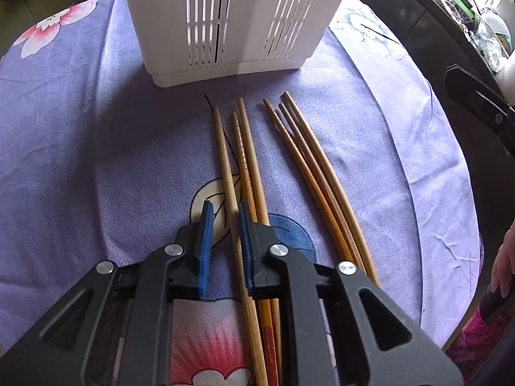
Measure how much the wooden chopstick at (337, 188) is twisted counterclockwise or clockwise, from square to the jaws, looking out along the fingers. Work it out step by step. Ends: upper (283, 92); lower (376, 287)
Axis, lower to upper (right, down, forward): [-0.42, -0.90, 0.10]
Fingers: [-0.15, -0.43, 0.89]
Result: 27 deg counterclockwise
